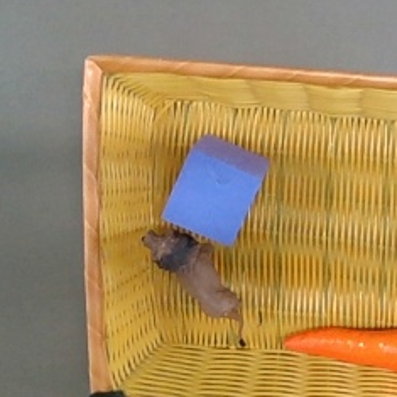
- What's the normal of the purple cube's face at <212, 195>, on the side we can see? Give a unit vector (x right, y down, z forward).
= x=-0.19, y=0.25, z=-0.95
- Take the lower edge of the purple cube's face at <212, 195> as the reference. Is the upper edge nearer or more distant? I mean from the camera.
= nearer
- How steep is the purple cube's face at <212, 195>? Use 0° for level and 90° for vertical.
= 6 deg
